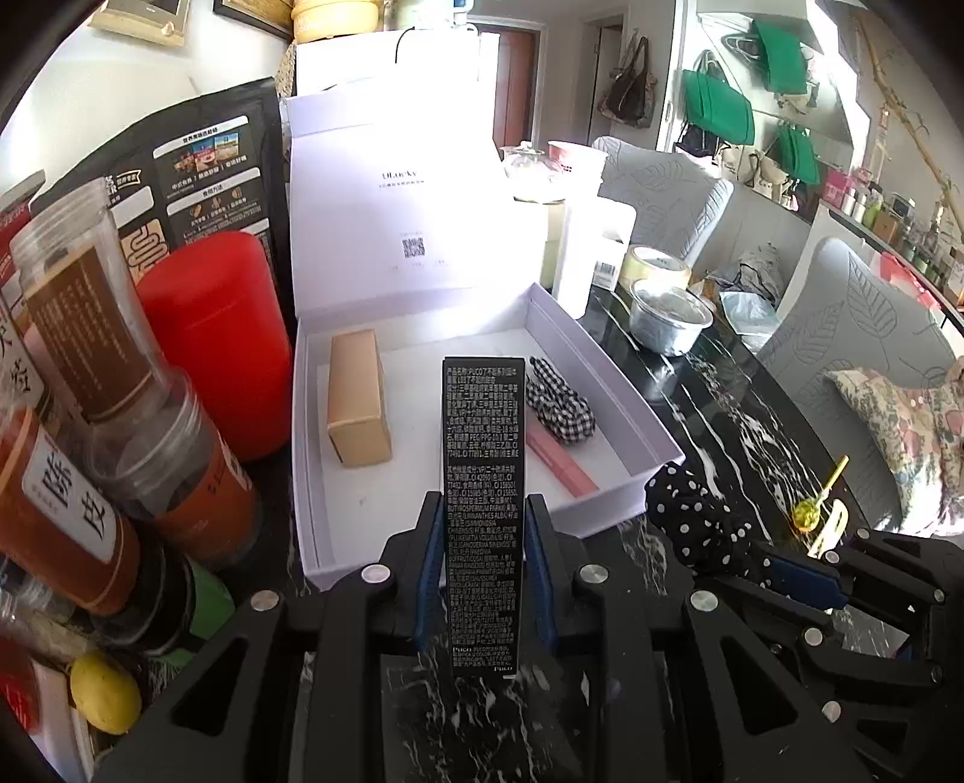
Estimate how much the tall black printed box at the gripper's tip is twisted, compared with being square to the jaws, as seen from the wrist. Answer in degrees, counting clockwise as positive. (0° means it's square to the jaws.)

-1

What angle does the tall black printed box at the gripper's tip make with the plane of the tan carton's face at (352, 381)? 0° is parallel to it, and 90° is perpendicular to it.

38°

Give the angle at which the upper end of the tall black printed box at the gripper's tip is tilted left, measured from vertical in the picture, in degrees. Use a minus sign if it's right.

1

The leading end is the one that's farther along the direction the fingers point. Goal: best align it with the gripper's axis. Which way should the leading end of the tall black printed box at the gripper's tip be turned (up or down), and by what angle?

Turn it 69° down

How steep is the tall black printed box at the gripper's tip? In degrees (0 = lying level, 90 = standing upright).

38°

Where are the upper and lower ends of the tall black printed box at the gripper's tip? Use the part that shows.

(480, 356) and (486, 681)

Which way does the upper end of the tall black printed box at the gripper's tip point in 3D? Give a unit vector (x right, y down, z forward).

x=-0.02, y=-0.99, z=0.14

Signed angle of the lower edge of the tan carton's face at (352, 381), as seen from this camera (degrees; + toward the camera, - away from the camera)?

48

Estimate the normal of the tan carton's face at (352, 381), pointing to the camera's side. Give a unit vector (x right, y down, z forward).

x=0.06, y=-0.71, z=-0.70

